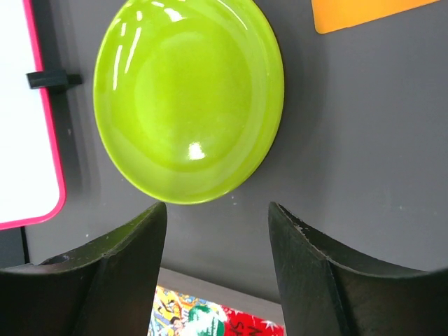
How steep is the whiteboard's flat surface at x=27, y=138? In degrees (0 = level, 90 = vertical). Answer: 38°.
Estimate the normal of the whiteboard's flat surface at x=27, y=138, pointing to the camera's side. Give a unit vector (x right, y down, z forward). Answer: [0.26, 0.04, -0.96]
